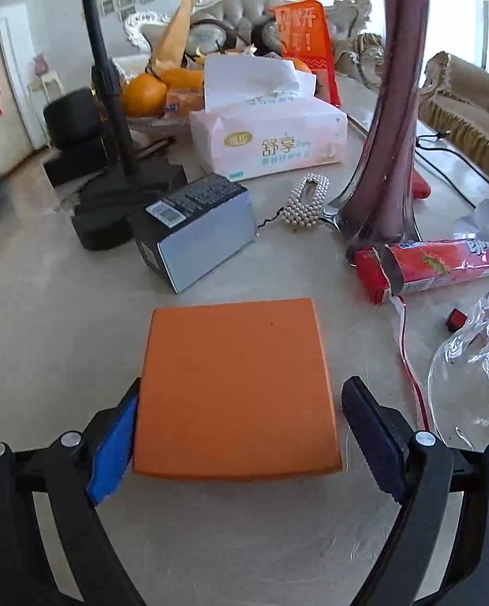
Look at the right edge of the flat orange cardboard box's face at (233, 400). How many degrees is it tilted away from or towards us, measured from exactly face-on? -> 6° towards us.
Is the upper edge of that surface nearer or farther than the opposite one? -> Farther.
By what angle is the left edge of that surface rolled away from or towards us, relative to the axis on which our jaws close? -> 3° away from us.
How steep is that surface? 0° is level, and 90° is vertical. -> 2°.
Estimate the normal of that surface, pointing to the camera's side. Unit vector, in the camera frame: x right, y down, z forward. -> (-0.06, -0.63, -0.77)
